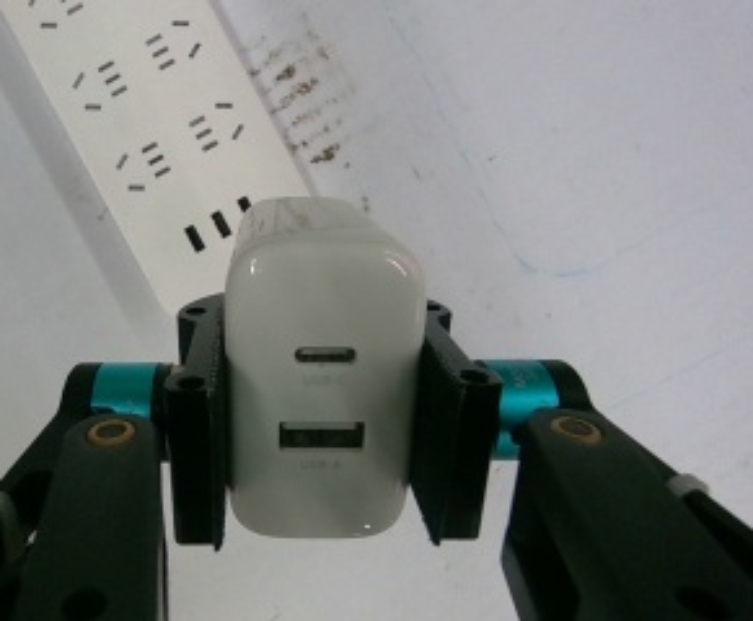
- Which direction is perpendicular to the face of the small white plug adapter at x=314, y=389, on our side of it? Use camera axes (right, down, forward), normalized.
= (0.20, 0.28, -0.94)
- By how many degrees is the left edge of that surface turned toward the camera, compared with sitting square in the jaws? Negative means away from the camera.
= -1
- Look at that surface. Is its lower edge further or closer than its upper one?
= further
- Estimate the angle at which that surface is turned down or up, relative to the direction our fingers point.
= 1° up
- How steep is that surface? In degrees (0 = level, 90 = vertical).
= 12°
